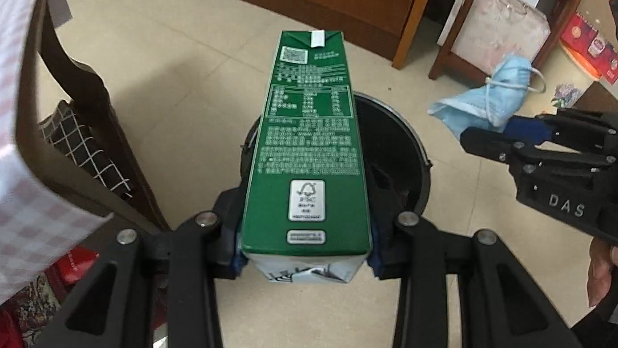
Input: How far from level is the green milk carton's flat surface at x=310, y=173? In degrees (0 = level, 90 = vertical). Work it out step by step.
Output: Normal (right, down, forward): (-0.01, -0.57, -0.82)
Up: (0.09, -0.41, -0.91)
Result: 12°.
